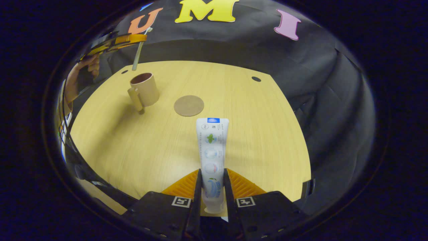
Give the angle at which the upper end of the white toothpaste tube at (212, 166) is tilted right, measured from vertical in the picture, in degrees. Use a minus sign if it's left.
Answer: -2
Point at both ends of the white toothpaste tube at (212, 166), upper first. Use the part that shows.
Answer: (211, 118) and (214, 213)
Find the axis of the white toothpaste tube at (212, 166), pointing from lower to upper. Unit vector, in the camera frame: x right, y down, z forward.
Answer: [-0.02, -1.00, 0.08]
